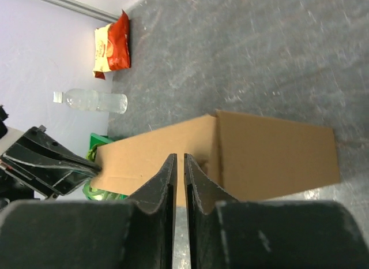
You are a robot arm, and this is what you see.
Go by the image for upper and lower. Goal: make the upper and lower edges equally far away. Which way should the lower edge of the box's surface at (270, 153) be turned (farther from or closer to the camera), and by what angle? turn it 7° farther from the camera
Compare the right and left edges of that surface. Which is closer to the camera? the left edge
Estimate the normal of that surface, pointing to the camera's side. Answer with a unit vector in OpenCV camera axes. x=0.59, y=-0.12, z=-0.80
